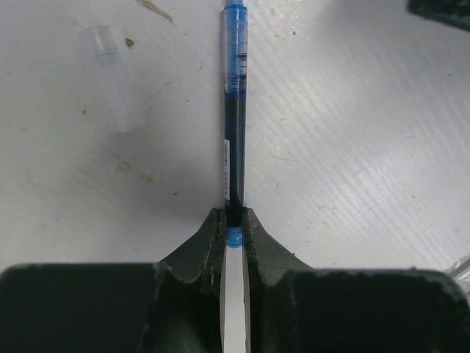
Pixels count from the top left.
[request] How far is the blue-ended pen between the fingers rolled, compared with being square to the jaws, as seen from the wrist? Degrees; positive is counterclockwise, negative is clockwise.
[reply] -1
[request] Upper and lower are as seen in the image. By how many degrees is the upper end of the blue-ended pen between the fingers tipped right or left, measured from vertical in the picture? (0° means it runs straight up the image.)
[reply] 0 deg.
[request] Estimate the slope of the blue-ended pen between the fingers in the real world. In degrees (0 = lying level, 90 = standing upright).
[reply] 2 deg.
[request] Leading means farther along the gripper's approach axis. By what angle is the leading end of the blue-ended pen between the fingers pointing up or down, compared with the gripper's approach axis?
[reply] 62 deg up.
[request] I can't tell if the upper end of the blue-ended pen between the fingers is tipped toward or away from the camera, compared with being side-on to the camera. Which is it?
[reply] Toward the camera.
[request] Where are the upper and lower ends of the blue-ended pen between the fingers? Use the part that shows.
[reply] (235, 0) and (233, 246)
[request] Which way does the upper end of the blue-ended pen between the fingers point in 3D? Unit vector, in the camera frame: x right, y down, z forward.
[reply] [0.01, -0.93, -0.36]
